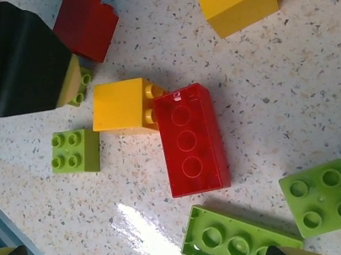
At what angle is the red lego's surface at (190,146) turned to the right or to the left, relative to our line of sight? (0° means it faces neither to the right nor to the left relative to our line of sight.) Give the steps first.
Normal (right, down, forward): x=-0.43, y=-0.14, z=-0.89
Result: 22° left
